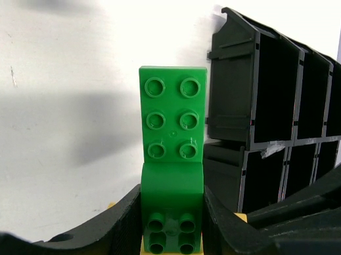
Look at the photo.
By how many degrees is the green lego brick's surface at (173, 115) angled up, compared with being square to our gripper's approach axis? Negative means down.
26
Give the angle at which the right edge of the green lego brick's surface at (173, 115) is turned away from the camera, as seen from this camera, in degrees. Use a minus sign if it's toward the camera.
1
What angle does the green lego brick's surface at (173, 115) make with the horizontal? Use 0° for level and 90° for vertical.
40°
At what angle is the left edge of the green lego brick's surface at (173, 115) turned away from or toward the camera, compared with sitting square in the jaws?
4° toward the camera
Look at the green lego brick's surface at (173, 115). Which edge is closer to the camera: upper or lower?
the upper edge
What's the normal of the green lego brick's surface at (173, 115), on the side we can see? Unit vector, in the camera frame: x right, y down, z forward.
(0.01, 0.31, -0.95)
